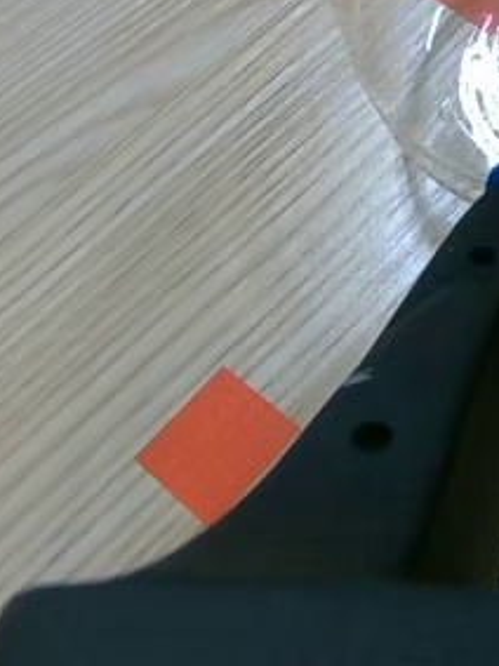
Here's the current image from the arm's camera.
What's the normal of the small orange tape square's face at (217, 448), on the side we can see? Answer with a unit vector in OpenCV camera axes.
[-0.39, -0.40, -0.83]

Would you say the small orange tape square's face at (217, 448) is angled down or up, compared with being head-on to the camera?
up

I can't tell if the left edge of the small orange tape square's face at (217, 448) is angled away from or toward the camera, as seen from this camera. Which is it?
away

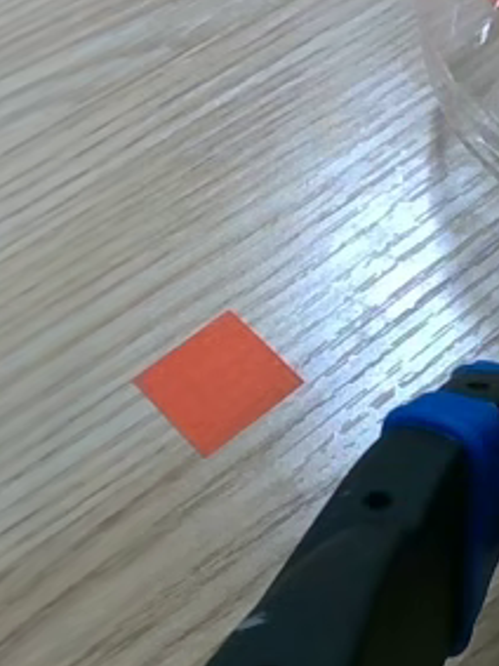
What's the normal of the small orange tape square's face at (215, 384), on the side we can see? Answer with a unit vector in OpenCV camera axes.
[-0.21, -0.50, -0.84]

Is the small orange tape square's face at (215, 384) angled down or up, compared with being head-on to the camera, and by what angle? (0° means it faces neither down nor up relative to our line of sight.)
up by 28 degrees

